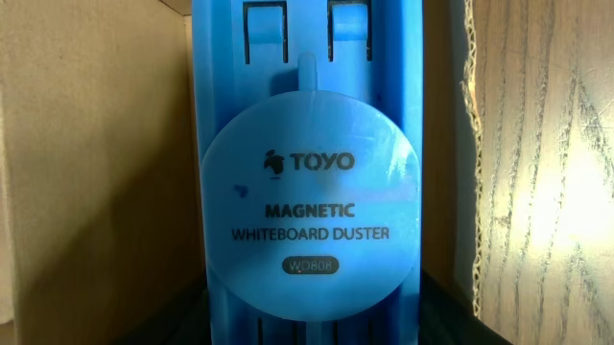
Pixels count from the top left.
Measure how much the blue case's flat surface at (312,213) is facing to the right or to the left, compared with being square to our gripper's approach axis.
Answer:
To the left by 3 degrees
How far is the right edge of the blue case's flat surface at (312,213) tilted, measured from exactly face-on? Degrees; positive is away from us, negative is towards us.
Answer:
-2
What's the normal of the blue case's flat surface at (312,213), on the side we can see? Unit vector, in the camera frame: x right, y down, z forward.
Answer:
[-0.05, 0.06, -1.00]
